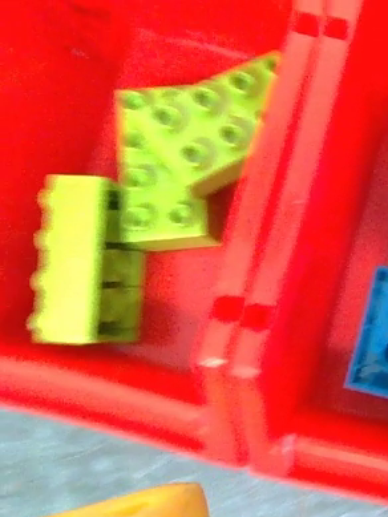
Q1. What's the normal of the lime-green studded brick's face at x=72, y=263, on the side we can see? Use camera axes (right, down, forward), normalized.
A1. [-0.39, -0.16, -0.91]

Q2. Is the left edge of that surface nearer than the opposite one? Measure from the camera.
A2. no

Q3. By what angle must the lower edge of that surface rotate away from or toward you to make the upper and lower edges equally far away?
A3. turn it away from me by 10°

